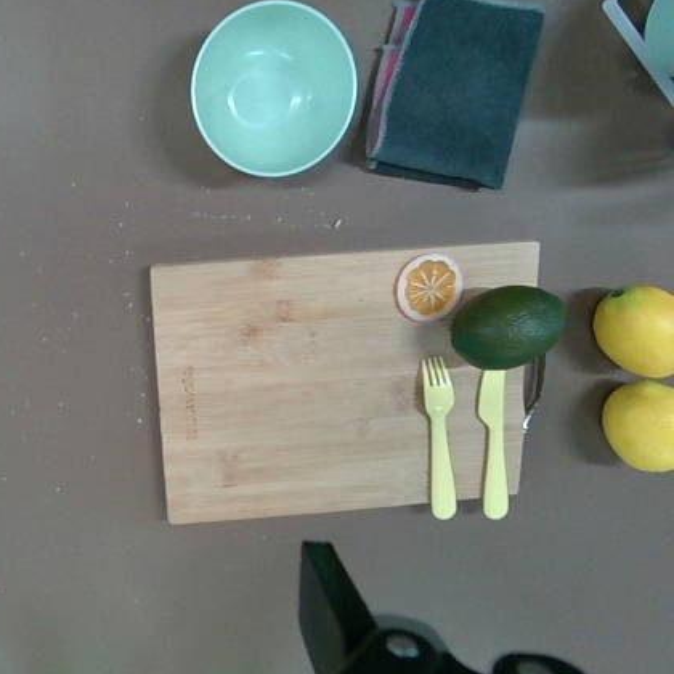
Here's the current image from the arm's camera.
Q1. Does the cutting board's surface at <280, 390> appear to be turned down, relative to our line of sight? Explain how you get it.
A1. Normal (right, down, forward): (0.30, 0.25, -0.92)
Result: yep

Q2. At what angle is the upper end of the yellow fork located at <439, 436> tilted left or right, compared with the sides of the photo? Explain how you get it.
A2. Ends: upper <435, 356>; lower <444, 519>
Result: left by 3 degrees

